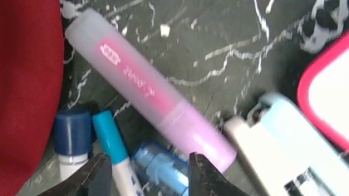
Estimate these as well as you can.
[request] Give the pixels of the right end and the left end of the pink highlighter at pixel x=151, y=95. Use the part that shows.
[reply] x=227, y=168 and x=71, y=18
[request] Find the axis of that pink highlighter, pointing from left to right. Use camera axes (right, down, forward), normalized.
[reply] [0.72, 0.69, 0.03]
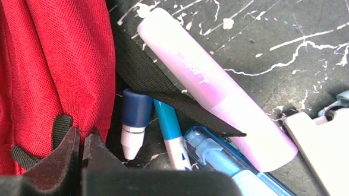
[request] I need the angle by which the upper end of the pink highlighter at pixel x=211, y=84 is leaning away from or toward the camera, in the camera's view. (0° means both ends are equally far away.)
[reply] away by 7°
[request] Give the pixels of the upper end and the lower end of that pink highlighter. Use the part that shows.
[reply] x=146, y=16 and x=286, y=163
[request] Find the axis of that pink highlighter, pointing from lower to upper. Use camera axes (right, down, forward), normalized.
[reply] [-0.64, -0.76, 0.15]
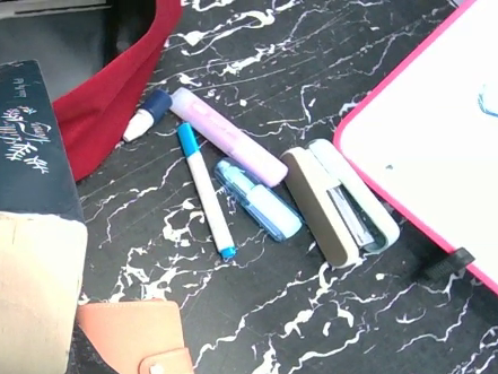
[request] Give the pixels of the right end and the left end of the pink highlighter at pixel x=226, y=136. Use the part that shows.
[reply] x=282, y=180 and x=172, y=93
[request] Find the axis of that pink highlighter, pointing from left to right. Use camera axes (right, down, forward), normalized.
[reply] [0.75, 0.65, -0.05]
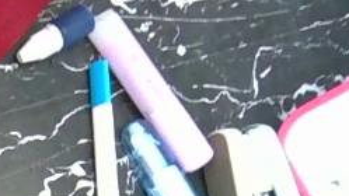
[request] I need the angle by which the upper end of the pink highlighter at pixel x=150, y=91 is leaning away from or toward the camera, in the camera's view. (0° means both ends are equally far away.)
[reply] away by 5°
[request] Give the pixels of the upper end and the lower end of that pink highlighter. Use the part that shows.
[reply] x=96, y=16 and x=203, y=166
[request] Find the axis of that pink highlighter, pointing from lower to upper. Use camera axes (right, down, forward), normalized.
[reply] [-0.57, -0.82, 0.05]
